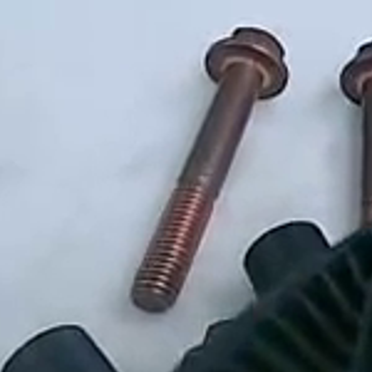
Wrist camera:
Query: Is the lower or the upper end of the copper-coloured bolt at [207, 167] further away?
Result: upper
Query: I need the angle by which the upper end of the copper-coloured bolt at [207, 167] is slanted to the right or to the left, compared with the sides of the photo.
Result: right by 24°
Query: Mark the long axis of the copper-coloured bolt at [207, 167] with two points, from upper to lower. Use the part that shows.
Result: [266, 32] and [144, 310]
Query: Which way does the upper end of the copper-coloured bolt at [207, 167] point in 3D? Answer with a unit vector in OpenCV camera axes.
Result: x=0.32, y=-0.77, z=0.55
